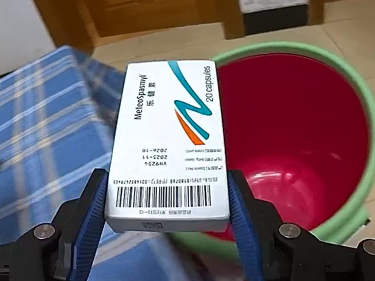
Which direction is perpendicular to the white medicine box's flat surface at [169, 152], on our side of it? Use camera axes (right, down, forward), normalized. x=-0.05, y=-0.53, z=-0.85
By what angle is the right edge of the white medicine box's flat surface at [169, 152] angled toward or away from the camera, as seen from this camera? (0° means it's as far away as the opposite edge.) 7° toward
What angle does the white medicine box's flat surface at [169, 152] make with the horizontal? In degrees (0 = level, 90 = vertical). 13°
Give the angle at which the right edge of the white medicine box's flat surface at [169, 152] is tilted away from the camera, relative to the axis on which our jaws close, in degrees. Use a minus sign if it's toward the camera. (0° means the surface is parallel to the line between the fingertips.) -6
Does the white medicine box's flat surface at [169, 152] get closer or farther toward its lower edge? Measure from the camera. closer
